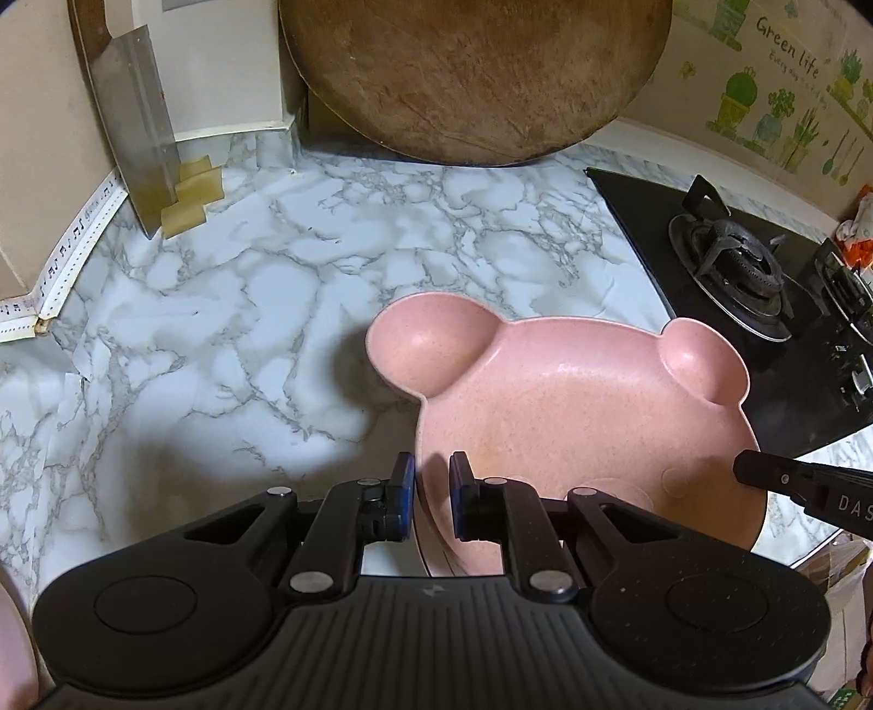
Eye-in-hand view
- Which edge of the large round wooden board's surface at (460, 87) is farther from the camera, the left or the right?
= The right edge
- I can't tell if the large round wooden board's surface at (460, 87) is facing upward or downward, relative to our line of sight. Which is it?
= Downward
